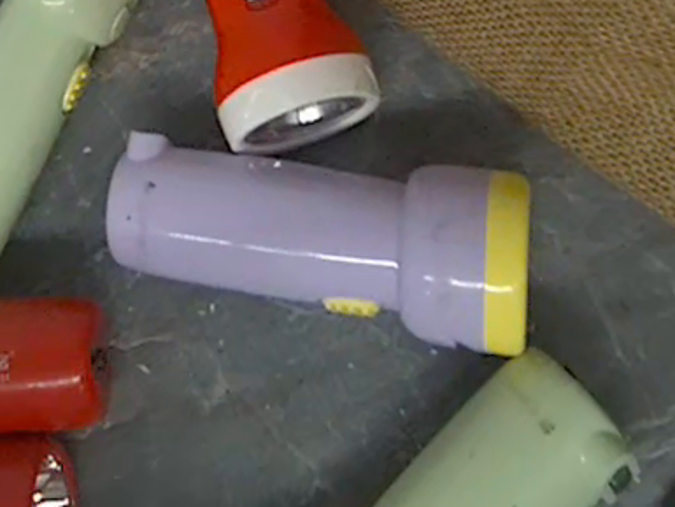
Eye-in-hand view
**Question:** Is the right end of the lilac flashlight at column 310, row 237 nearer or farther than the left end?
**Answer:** nearer

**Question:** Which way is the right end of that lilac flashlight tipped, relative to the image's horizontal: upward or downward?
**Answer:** down

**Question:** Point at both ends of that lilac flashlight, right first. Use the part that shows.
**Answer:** column 529, row 280 and column 107, row 197

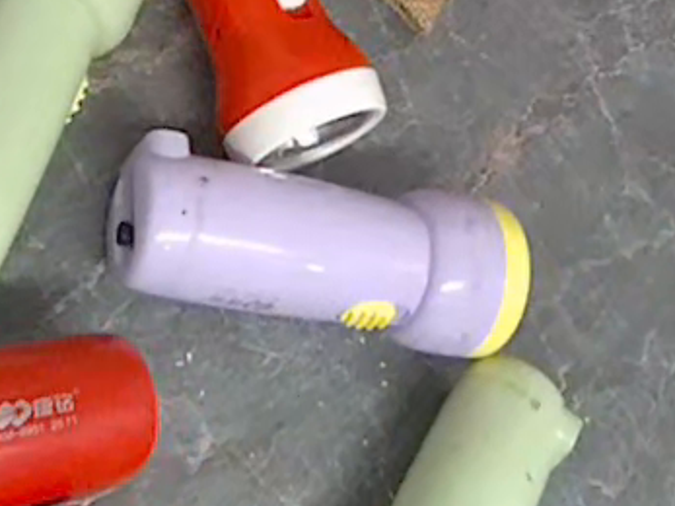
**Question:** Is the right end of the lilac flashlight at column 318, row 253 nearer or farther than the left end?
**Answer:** farther

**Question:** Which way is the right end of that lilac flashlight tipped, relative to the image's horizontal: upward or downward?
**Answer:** down

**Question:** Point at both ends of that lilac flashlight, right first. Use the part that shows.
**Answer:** column 527, row 296 and column 109, row 210

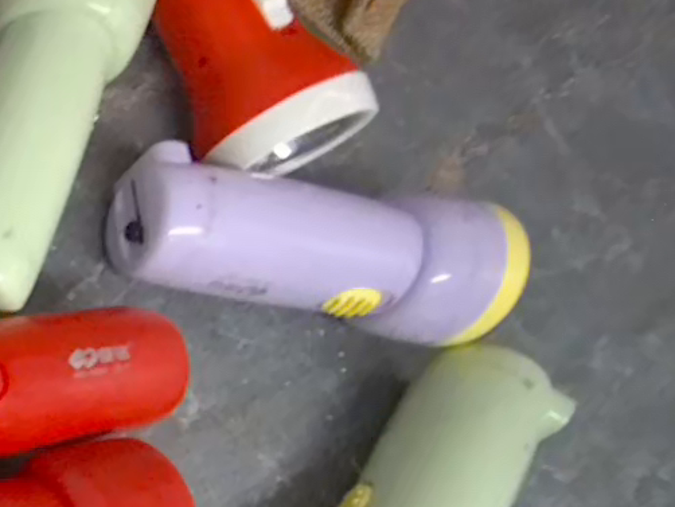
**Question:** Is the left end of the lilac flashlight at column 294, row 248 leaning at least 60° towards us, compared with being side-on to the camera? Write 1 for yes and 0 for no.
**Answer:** 0

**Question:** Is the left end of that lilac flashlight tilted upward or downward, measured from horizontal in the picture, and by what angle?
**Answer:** up by 11°

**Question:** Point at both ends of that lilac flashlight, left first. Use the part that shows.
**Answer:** column 108, row 211 and column 520, row 293

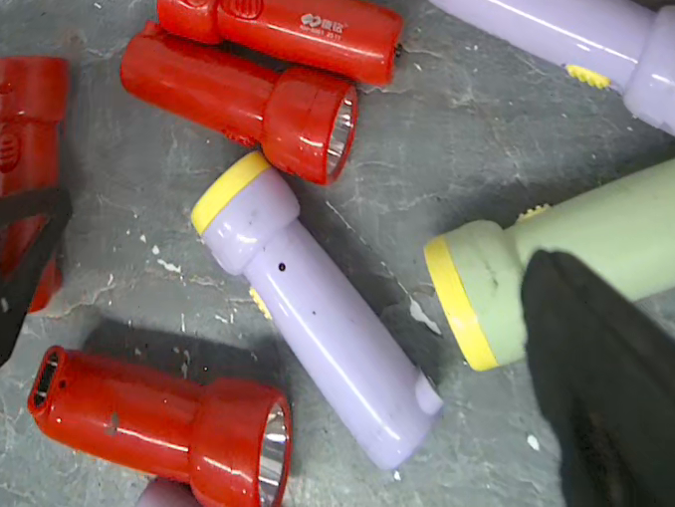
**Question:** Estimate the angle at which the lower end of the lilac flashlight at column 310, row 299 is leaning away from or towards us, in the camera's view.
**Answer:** away by 4°

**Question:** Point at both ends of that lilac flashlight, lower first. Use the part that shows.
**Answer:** column 419, row 447 and column 220, row 176

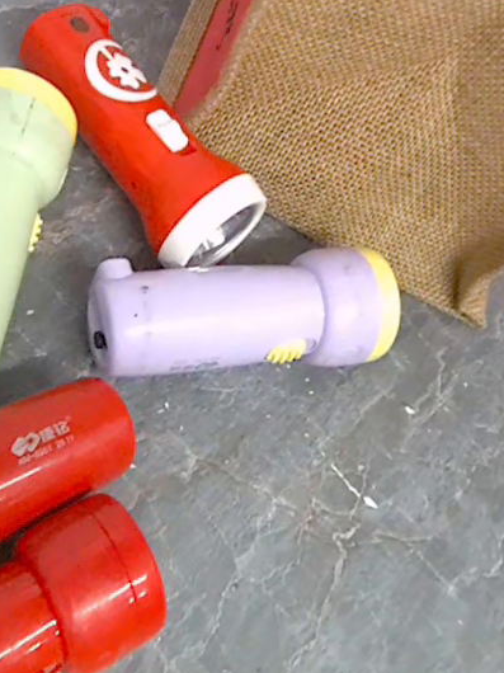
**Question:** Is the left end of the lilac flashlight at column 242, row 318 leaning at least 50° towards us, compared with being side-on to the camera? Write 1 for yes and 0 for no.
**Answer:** 0

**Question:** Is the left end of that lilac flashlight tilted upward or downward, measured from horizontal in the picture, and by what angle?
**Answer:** down by 4°

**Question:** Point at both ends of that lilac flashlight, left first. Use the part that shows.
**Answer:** column 88, row 328 and column 400, row 307

